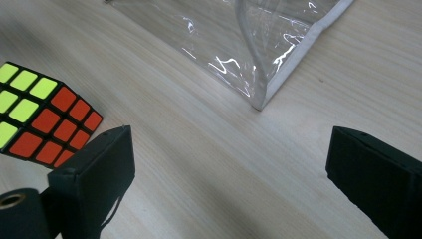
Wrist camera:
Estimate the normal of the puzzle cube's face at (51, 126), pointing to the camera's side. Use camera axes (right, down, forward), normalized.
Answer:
x=0.92, y=0.32, z=-0.24
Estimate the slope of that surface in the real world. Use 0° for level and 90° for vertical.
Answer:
89°
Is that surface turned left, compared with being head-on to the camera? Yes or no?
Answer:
no
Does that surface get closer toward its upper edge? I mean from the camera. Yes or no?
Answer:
yes
